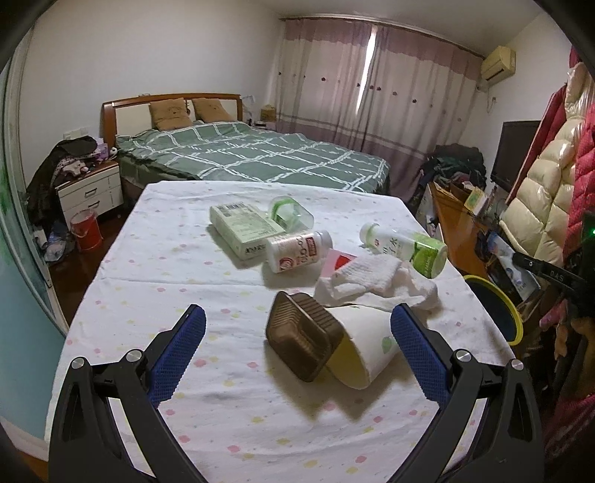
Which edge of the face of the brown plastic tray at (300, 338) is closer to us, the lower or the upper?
the upper edge

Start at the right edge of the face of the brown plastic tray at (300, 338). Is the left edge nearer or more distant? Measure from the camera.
more distant

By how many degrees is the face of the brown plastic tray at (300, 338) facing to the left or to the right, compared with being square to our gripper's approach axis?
to the left by 45 degrees

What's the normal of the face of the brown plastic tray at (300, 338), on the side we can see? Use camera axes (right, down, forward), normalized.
x=-0.69, y=0.12, z=-0.71

